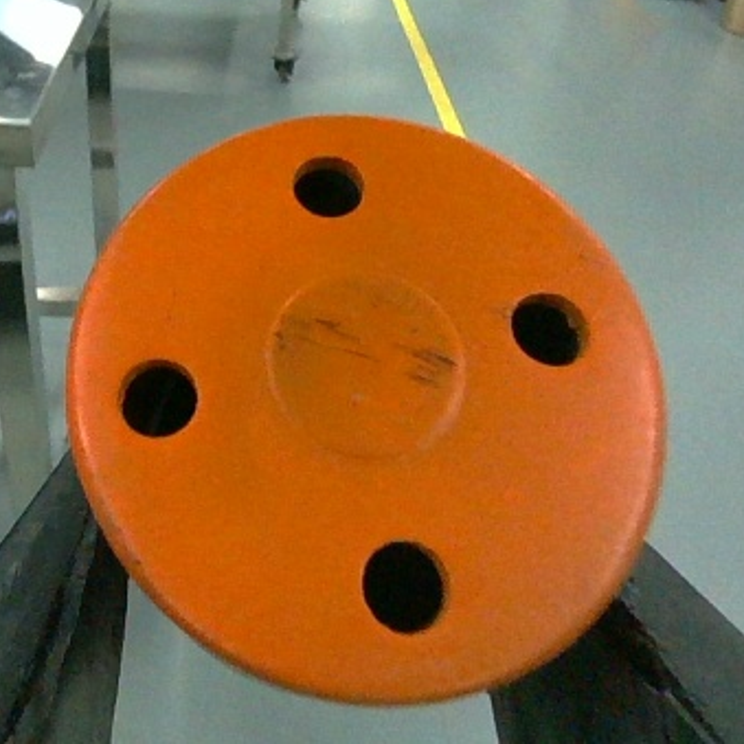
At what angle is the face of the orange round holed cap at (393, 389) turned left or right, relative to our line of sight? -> 10° right.
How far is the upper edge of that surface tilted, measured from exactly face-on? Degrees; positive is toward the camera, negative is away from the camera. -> 1
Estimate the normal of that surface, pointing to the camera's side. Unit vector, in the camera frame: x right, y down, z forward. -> (0.15, 0.00, -0.99)
